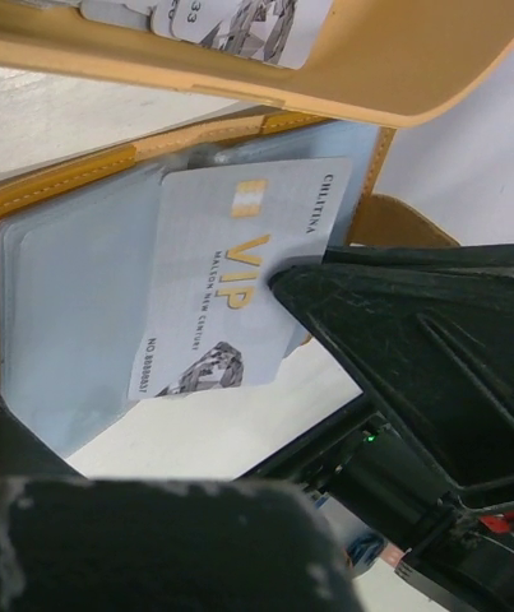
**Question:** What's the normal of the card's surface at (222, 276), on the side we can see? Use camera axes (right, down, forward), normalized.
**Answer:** [0.57, 0.56, -0.61]

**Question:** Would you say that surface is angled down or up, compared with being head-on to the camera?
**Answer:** down

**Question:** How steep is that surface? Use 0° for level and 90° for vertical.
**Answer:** 16 degrees

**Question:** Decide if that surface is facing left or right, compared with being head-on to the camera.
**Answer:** right

